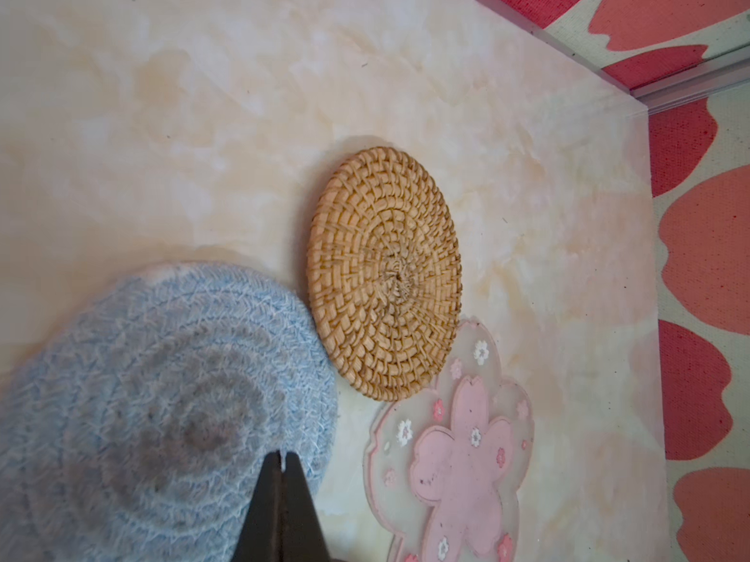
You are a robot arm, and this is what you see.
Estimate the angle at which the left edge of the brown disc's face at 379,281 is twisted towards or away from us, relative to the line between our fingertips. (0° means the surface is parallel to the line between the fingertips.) 32° towards
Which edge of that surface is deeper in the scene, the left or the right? right
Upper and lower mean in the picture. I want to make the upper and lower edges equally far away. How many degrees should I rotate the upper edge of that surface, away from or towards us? 0°
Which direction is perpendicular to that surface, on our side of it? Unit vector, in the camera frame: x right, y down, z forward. x=0.74, y=-0.01, z=-0.67
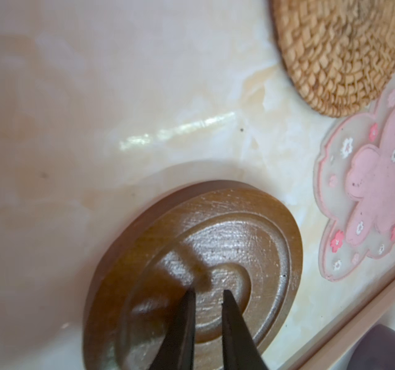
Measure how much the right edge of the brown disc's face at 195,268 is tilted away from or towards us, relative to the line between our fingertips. 26° away
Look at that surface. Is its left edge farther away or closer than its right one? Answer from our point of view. closer
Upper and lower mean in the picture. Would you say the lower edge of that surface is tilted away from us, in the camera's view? yes
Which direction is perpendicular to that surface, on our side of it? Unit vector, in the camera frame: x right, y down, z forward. x=0.39, y=0.28, z=-0.88
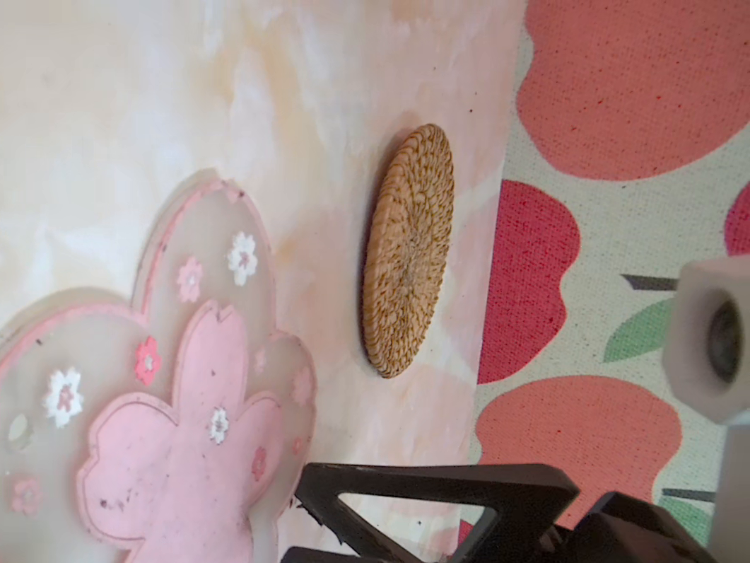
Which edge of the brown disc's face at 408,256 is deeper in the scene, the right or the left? right
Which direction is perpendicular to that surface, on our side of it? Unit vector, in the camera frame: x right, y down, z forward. x=0.95, y=0.07, z=-0.30
